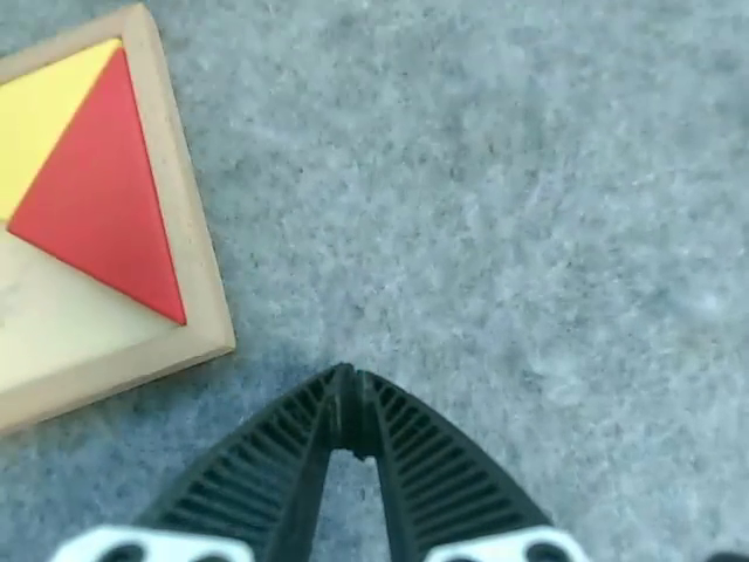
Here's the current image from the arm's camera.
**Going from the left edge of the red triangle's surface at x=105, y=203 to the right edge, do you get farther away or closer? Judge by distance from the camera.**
closer

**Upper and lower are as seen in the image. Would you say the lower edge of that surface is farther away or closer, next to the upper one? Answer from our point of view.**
closer

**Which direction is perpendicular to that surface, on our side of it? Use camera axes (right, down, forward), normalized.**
x=-0.16, y=-0.23, z=-0.96

